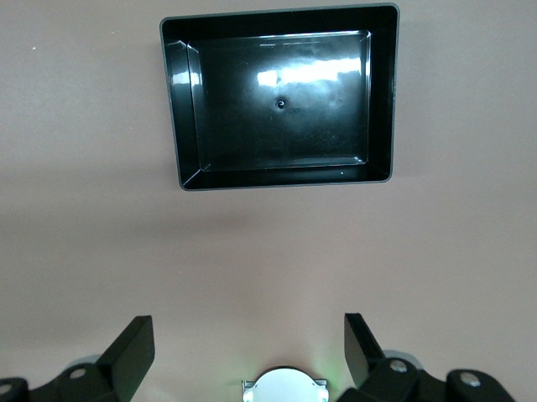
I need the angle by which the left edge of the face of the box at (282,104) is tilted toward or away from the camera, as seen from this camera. 0°
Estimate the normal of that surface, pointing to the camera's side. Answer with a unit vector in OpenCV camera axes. x=-0.04, y=0.28, z=-0.96
